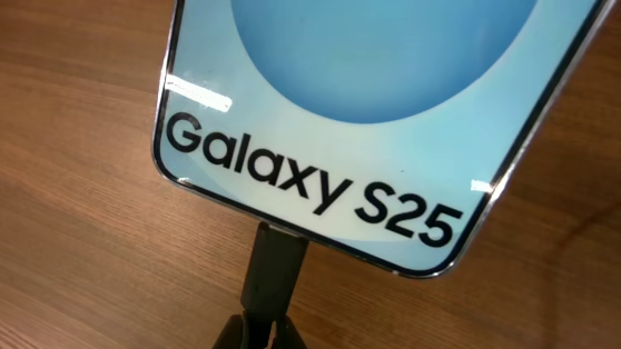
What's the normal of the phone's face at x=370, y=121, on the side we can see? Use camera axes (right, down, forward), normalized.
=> x=-0.13, y=0.20, z=-0.97
